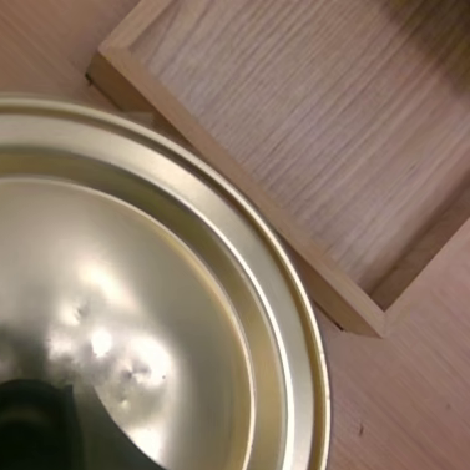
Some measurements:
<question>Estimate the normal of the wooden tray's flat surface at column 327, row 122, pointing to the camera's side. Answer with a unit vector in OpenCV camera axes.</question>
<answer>x=0.43, y=-0.03, z=-0.90</answer>
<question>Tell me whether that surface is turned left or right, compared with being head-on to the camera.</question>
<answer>Right</answer>
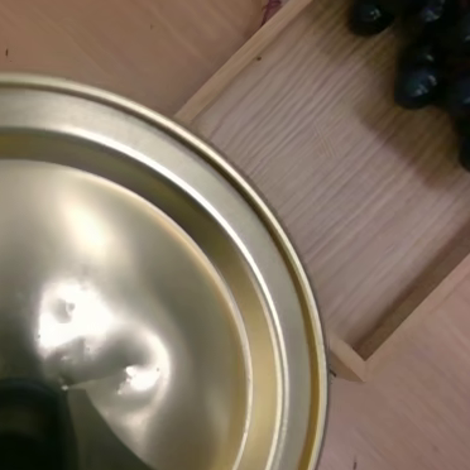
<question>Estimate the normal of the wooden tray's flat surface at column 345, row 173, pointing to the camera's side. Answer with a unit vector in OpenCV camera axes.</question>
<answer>x=0.34, y=-0.13, z=-0.93</answer>
